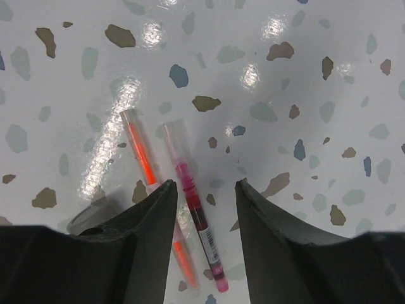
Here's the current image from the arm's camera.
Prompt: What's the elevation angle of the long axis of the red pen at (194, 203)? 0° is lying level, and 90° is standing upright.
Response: 4°

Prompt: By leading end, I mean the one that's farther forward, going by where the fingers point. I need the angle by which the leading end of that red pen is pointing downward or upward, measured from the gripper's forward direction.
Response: 48° upward

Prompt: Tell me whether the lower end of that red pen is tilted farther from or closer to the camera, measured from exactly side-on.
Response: farther from the camera

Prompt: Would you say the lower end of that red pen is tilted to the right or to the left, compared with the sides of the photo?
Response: to the right

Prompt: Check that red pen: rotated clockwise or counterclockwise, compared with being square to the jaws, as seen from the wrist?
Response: counterclockwise

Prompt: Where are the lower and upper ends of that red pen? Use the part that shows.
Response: (224, 292) and (168, 123)

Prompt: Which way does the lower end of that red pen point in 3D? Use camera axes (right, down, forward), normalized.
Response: x=0.30, y=0.95, z=0.12

